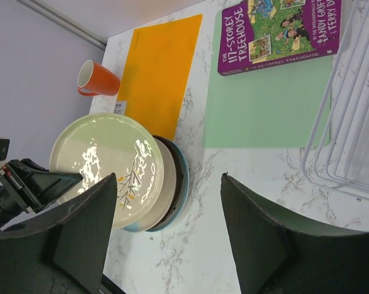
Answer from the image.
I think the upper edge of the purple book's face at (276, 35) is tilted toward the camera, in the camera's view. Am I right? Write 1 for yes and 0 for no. 0
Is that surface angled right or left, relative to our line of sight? left
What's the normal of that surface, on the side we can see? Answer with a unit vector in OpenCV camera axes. (-0.62, -0.18, -0.76)
